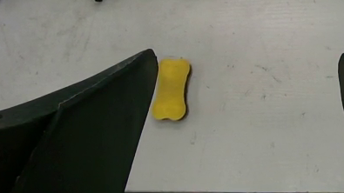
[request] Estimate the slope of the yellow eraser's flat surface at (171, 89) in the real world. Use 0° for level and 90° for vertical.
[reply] 2 degrees
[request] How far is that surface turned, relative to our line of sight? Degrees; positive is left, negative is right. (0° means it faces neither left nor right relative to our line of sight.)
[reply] 17
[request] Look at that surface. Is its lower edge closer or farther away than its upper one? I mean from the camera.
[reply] closer
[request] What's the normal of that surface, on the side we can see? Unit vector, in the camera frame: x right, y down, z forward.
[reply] [-0.28, -0.16, -0.95]
